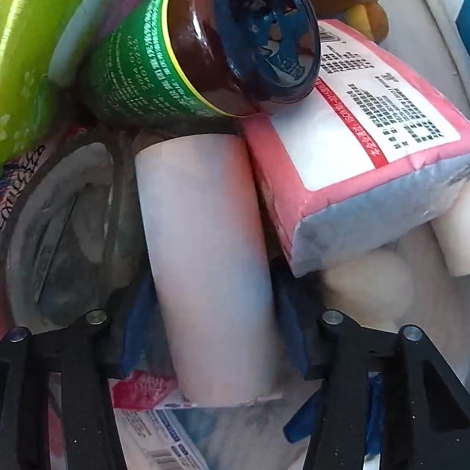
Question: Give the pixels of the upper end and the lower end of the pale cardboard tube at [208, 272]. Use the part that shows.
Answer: [187, 136] and [232, 405]

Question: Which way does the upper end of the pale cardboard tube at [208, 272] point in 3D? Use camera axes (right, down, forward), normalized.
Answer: [-0.16, -0.99, -0.06]

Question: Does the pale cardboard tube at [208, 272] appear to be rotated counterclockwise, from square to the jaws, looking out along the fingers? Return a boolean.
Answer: true

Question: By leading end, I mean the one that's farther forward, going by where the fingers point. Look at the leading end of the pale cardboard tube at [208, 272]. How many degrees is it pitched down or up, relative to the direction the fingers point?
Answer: up by 69°

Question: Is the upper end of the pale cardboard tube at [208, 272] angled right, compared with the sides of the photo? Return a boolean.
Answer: false

